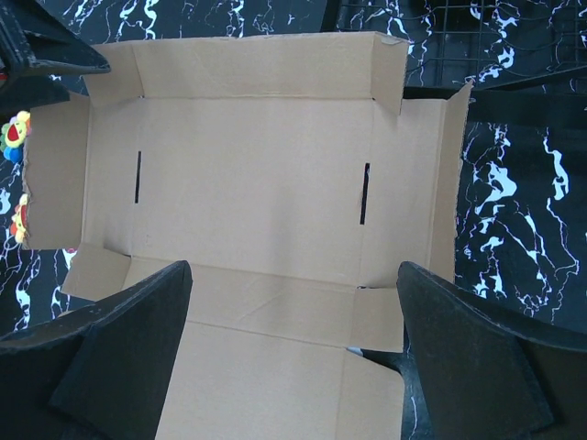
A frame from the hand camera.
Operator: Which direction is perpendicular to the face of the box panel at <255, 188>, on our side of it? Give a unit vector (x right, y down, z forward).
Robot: [-0.26, 0.00, -0.96]
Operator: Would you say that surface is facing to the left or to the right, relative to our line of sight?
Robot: to the left
